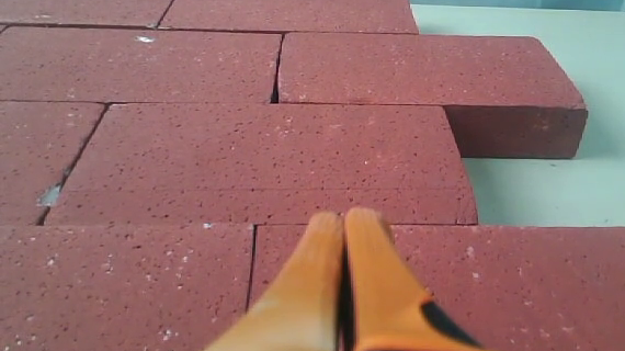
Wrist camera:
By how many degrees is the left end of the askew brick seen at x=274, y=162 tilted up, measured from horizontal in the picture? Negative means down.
-1
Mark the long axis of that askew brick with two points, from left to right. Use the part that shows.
x=49, y=168 and x=473, y=157
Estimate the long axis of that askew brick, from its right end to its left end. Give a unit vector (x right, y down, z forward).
x=-1.00, y=0.02, z=-0.03
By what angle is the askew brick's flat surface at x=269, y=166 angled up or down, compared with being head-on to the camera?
Up by 50 deg
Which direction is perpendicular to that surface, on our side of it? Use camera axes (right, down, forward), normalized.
x=0.00, y=-0.75, z=-0.66
